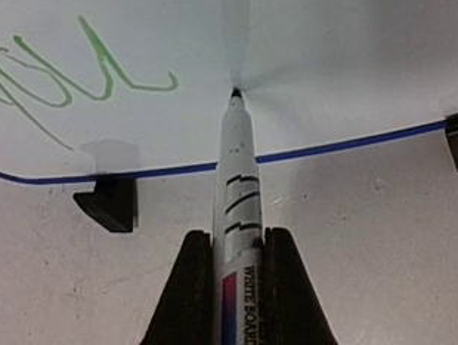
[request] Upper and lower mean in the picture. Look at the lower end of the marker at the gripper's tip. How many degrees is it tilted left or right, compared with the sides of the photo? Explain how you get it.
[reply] Ends: lower (239, 344); upper (236, 89)
Result: Right by 1 degree
